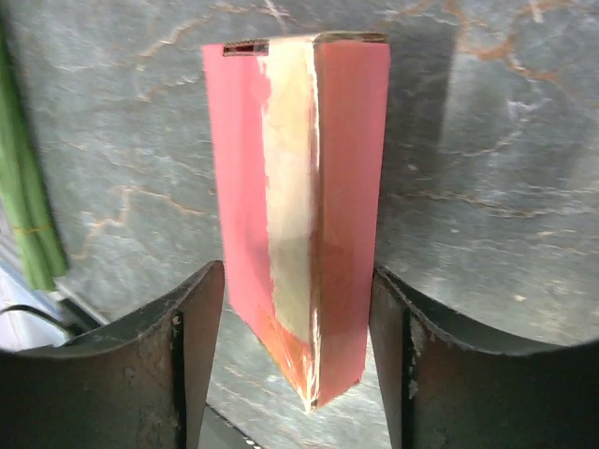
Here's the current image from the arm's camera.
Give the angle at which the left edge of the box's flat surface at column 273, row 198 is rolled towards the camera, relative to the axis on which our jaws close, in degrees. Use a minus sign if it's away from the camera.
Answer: -56
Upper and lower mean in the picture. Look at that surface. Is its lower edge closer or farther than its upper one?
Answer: Farther
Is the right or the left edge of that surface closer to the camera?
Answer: Right
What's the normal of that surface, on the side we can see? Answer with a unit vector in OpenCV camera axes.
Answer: (-0.82, 0.22, -0.52)
